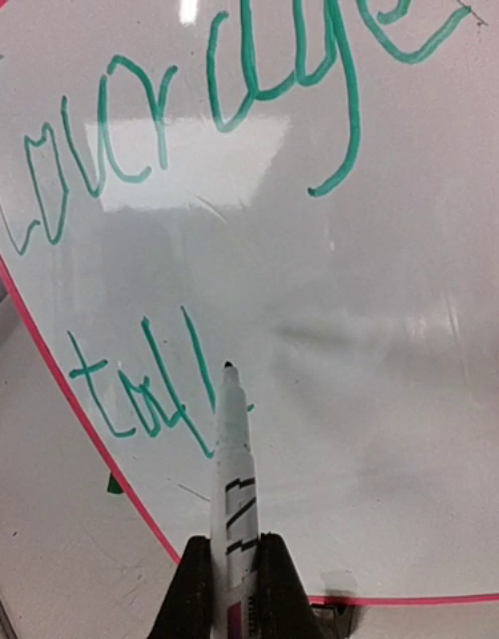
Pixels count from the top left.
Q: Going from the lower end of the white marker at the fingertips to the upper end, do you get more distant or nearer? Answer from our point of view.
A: more distant
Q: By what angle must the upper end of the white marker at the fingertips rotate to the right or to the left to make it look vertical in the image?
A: turn it right by 1°
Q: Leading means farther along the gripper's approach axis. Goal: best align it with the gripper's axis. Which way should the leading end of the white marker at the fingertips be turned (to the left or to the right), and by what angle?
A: turn it right by 1°
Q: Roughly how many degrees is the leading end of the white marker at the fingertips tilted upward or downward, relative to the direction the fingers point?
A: up by 9°
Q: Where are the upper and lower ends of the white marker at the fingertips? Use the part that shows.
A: (x=232, y=362) and (x=238, y=638)
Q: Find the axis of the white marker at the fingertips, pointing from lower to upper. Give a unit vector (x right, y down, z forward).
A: x=-0.04, y=-0.57, z=0.82
